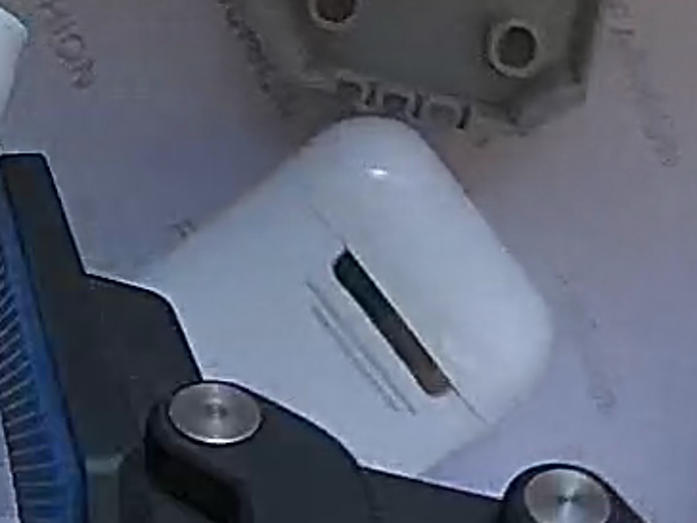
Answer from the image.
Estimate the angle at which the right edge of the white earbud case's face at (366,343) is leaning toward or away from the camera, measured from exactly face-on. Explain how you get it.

Normal (right, down, forward): (0.03, 0.26, -0.96)
Result: 2° away

